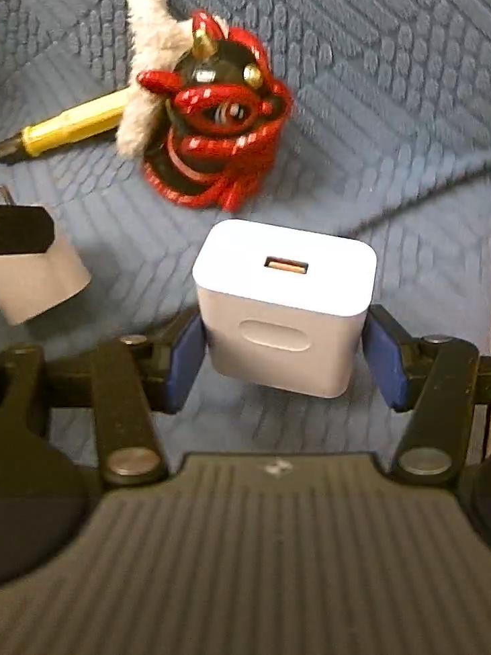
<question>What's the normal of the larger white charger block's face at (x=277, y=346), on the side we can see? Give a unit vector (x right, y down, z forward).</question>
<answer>x=-0.28, y=0.73, z=-0.62</answer>
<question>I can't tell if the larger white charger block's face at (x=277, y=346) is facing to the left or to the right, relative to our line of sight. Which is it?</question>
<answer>To the left.</answer>
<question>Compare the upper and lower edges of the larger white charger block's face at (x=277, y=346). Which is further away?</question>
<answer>The lower edge.</answer>
